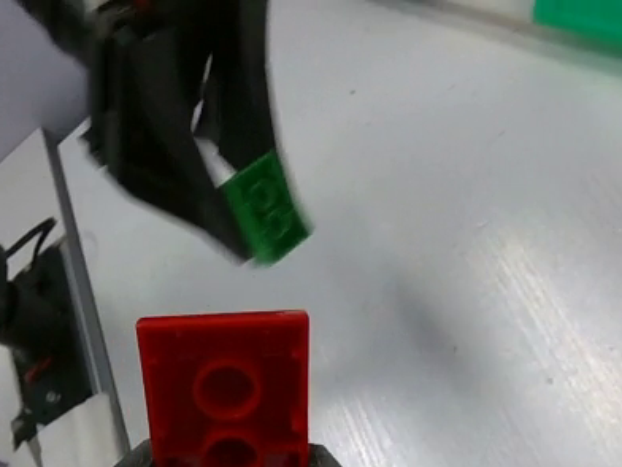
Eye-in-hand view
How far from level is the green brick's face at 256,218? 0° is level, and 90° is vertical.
71°
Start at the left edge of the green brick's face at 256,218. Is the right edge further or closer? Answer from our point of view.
further
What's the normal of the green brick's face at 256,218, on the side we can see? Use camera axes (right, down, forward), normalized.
x=0.59, y=0.05, z=-0.80
